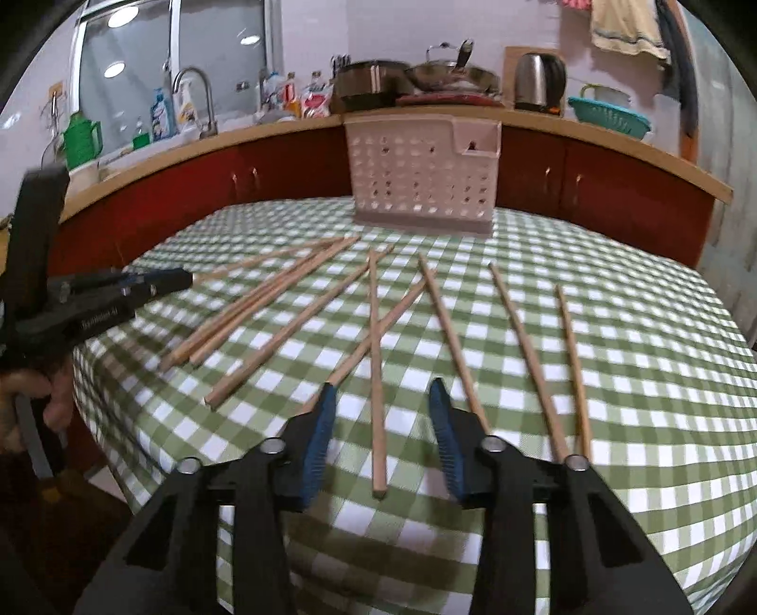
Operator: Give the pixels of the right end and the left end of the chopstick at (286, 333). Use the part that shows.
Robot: (368, 263) and (207, 405)
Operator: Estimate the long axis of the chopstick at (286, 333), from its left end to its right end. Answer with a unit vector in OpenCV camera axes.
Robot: (0.49, -0.53, 0.69)
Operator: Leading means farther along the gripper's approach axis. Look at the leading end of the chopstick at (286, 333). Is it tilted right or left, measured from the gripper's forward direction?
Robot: Right
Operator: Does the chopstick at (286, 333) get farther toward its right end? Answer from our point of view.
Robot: Yep
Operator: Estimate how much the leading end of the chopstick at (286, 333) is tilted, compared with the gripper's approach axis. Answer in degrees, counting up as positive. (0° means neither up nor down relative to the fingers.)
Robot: 25
